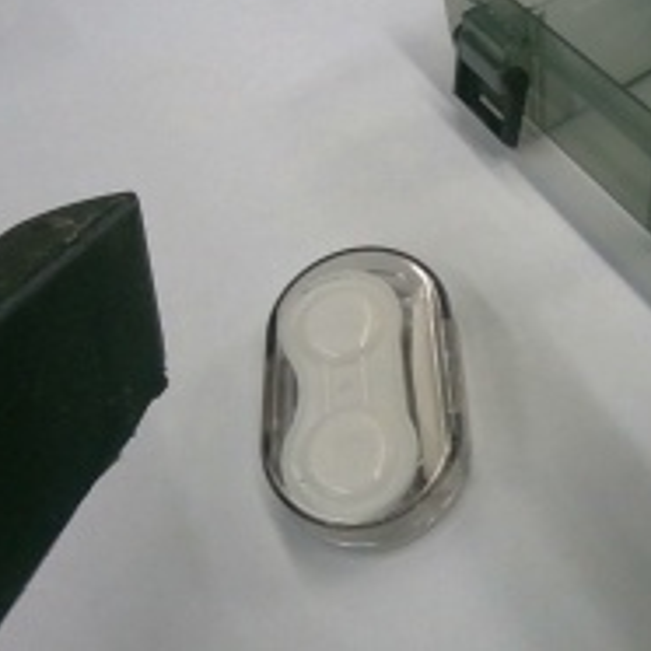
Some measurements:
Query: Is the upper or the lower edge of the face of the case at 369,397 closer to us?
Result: Lower.
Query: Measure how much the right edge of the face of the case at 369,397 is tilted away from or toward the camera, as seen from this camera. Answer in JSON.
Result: {"direction": "toward", "degrees": 10}
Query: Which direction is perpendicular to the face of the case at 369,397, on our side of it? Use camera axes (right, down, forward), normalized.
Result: (-0.20, -0.46, -0.87)
